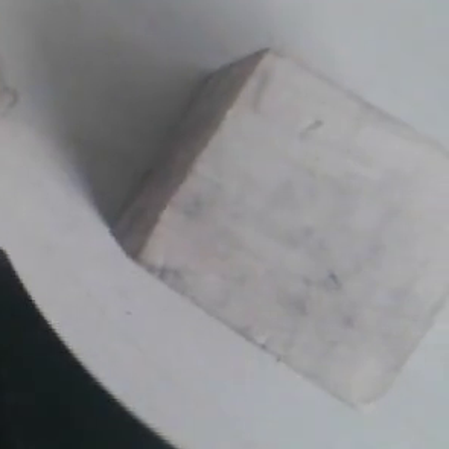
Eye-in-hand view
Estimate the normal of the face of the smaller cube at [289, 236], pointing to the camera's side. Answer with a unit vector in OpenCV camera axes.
x=0.21, y=0.10, z=-0.97
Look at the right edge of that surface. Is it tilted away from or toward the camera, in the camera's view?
Away
